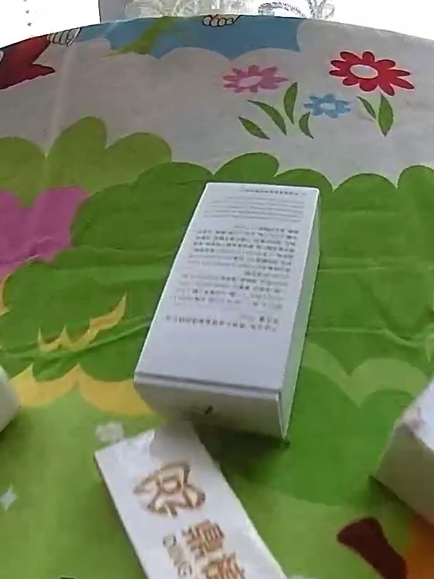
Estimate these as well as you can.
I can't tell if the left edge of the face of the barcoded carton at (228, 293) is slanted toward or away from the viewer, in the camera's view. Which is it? away from the viewer
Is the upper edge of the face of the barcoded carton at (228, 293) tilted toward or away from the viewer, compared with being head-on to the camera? away from the viewer
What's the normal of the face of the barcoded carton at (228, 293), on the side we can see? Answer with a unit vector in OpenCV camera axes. (-0.17, -0.60, -0.78)
